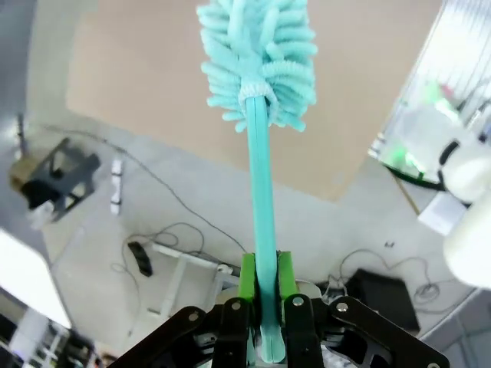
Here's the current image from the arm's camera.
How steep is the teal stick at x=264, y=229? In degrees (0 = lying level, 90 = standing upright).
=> 34 degrees
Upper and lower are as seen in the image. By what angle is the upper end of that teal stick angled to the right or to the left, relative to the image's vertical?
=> 3 degrees left
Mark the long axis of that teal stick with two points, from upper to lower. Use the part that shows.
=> x=256, y=97 and x=271, y=362
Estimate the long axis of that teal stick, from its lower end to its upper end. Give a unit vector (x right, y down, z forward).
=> (-0.06, -1.00, 0.08)
